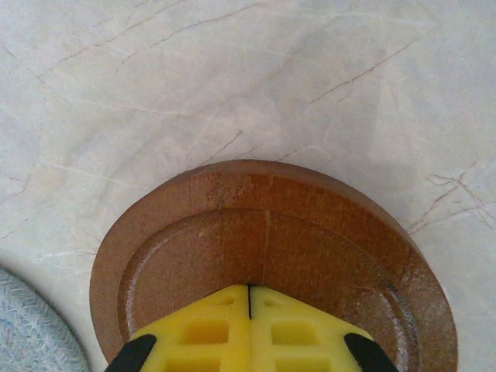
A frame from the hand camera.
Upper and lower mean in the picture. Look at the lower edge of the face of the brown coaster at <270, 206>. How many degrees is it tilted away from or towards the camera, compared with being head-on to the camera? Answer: 26° away from the camera
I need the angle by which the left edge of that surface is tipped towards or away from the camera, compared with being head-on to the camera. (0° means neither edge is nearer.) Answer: 5° away from the camera
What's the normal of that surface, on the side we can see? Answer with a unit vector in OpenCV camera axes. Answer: (-0.14, 0.37, -0.92)
